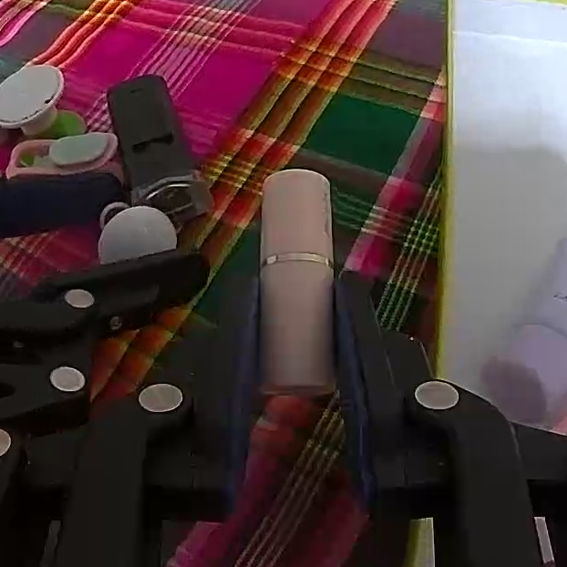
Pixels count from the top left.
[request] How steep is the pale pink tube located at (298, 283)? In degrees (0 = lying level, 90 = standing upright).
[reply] 8°.
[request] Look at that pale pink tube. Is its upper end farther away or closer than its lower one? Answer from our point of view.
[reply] Farther away.
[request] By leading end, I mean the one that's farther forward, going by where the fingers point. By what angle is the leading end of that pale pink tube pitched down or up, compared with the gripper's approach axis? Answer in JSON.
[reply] {"direction": "up", "degrees": 40}
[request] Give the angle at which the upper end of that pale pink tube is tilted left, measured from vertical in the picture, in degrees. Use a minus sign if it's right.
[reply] 1
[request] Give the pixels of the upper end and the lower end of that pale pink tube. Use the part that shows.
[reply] (296, 169) and (299, 397)
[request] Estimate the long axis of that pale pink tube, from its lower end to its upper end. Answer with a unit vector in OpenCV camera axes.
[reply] (0.00, -0.93, 0.36)
